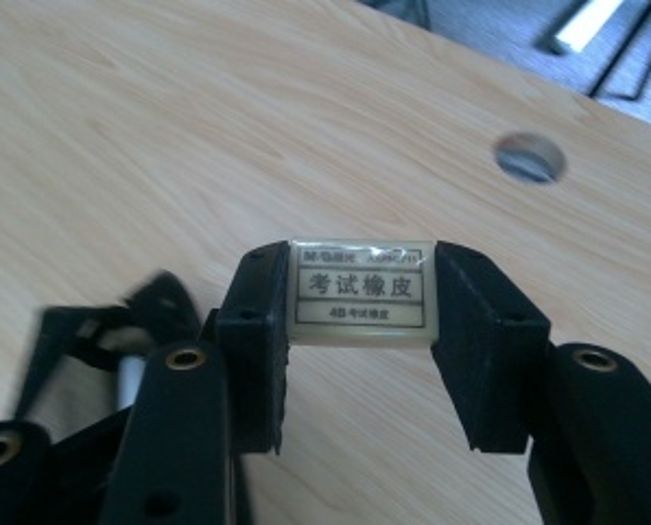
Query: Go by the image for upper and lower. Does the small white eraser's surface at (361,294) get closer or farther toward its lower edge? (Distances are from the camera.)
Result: closer
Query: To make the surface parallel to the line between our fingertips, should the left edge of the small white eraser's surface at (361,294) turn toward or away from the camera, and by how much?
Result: turn it 1 deg toward the camera
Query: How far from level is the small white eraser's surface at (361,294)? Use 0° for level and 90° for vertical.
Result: 12 deg
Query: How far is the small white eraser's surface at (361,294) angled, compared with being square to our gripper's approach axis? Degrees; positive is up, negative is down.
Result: 37
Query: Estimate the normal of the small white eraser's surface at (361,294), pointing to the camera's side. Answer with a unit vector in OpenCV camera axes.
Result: x=0.01, y=-0.33, z=-0.94
